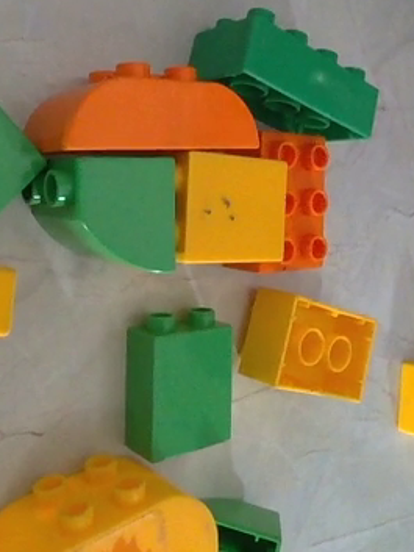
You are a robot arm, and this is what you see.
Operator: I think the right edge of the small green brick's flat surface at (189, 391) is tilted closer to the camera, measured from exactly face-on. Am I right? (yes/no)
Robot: No
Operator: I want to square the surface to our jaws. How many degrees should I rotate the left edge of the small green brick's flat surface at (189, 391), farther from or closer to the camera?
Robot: Turn it 36 degrees farther from the camera
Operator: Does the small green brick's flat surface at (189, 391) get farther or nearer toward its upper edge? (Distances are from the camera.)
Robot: Nearer
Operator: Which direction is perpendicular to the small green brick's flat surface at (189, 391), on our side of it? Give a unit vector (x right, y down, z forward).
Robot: x=0.60, y=0.12, z=-0.79
